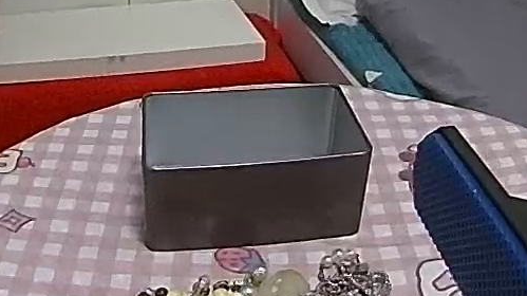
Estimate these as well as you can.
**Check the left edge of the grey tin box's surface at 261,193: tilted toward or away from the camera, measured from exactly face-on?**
toward

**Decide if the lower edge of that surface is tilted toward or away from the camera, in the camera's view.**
away

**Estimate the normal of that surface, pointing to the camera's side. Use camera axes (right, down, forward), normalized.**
[0.18, 0.55, -0.82]

